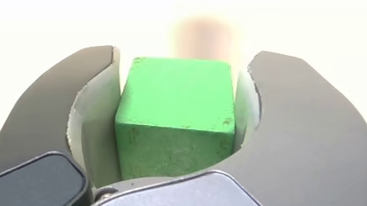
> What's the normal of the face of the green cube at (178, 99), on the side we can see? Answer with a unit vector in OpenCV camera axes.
(0.06, -0.67, -0.74)
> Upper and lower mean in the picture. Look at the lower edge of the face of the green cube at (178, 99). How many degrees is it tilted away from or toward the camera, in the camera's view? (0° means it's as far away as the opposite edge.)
Toward the camera by 43 deg
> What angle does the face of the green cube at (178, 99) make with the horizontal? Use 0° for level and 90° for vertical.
74 deg
